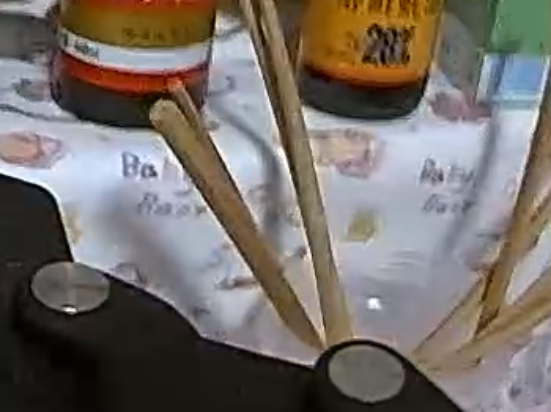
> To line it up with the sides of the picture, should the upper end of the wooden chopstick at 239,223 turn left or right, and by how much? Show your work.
Ends: upper 159,93; lower 315,353
Result: Turn it right by 31 degrees.
